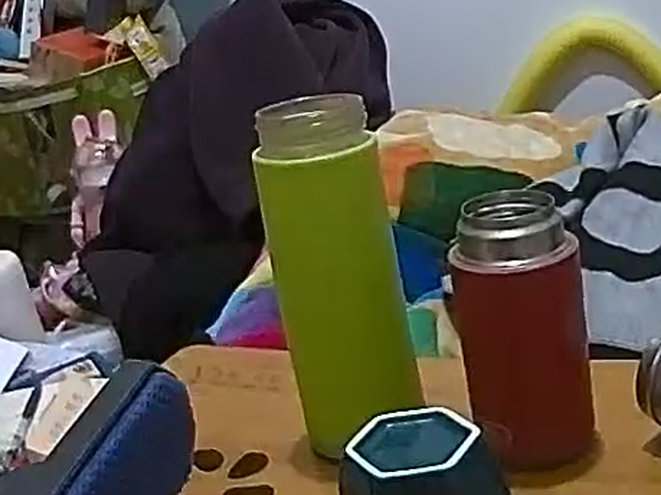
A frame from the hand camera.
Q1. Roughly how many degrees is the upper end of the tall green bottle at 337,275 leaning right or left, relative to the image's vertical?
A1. 11 degrees left.

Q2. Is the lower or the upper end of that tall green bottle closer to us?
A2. The upper end.

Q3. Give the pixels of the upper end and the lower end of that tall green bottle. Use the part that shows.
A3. 307,97 and 374,451

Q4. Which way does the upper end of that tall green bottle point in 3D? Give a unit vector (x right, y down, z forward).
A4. x=-0.17, y=-0.94, z=-0.31

